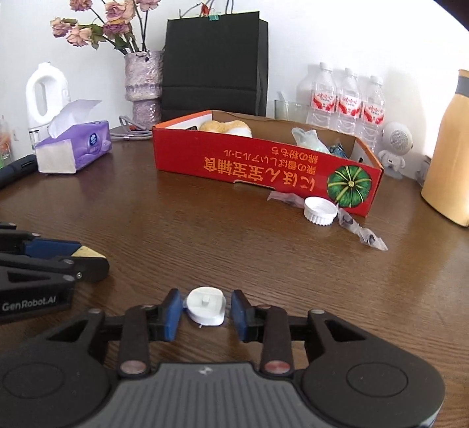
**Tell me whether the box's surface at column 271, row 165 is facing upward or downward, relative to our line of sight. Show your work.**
Normal (right, down, forward): [-0.32, 0.51, -0.80]
Result: Down

